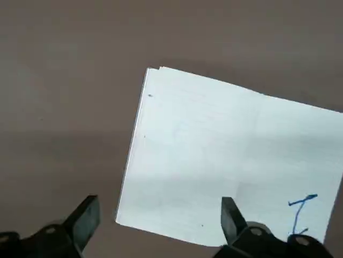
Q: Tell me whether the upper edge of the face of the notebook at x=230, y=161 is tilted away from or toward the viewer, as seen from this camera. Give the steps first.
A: Normal (right, down, forward): x=-0.01, y=0.07, z=-1.00
Result: Toward
